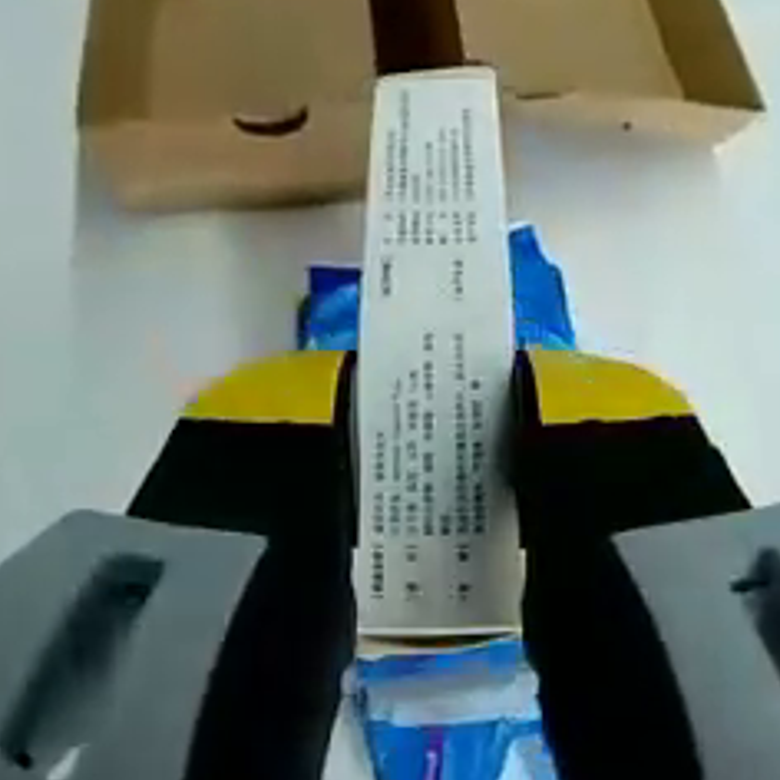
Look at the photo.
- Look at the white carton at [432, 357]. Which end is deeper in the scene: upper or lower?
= upper
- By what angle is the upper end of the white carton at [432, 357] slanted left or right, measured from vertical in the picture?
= 0°
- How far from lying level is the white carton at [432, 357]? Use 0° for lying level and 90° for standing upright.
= 7°
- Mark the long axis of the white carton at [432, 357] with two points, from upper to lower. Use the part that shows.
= [432, 71] and [432, 637]
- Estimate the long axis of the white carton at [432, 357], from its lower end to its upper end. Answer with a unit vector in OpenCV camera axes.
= x=0.03, y=-0.97, z=0.25
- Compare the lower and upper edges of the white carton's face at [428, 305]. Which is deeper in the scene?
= upper
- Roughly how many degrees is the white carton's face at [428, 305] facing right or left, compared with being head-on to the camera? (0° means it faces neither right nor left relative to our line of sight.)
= 3° left
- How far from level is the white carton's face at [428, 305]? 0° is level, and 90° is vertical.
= 10°
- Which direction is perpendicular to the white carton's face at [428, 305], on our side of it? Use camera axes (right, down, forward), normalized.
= x=-0.10, y=-0.27, z=-0.96
